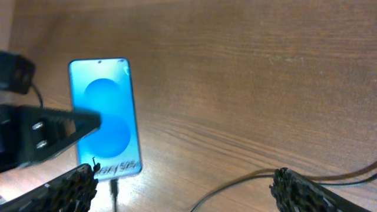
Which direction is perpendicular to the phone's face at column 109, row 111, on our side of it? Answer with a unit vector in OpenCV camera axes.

[0.23, -0.08, -0.97]

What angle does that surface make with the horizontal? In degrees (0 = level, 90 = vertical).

40°

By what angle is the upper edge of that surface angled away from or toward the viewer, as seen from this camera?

Away by 3°

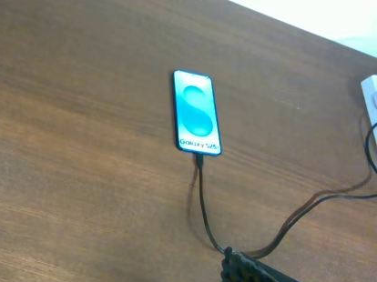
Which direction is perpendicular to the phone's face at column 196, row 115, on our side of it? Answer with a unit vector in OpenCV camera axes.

[0.49, -0.44, -0.76]

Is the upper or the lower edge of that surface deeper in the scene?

Upper

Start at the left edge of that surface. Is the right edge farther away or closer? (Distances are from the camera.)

Farther away

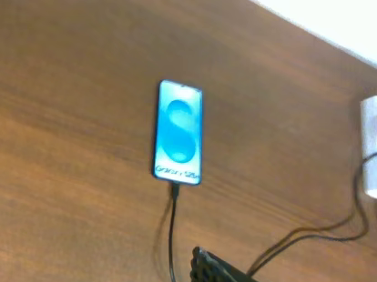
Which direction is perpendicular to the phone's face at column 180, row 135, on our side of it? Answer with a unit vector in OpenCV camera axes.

[0.55, -0.29, -0.78]

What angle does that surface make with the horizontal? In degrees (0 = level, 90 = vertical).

1°

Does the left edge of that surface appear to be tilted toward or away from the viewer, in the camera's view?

Toward

